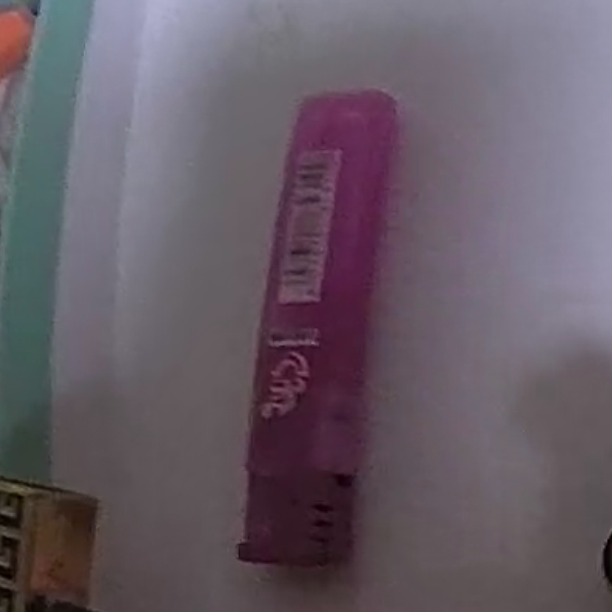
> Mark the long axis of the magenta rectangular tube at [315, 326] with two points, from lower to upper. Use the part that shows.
[297, 566] and [350, 88]
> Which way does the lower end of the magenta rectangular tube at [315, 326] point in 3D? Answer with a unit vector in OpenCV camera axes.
[-0.11, 0.97, -0.22]
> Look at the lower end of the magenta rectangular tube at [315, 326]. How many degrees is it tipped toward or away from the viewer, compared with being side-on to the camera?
12 deg toward
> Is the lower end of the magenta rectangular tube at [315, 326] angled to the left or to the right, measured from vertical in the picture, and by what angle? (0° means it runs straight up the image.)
6 deg left
